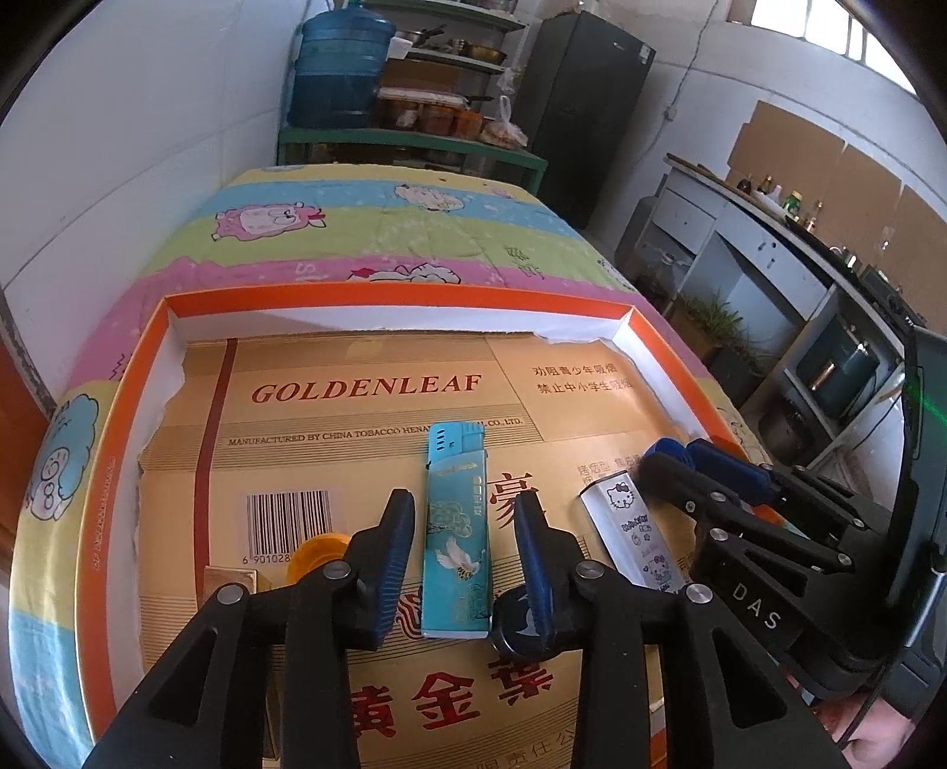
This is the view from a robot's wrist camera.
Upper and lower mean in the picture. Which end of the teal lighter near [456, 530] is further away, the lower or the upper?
Upper
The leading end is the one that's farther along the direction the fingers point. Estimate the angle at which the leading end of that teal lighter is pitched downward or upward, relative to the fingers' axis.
Up by 37°
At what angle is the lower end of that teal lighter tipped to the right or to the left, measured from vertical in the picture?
0°
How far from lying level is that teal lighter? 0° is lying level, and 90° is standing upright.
5°
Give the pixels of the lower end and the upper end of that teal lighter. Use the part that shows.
[457, 638] and [455, 421]
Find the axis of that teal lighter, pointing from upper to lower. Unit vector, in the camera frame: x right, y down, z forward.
x=0.03, y=0.76, z=-0.65
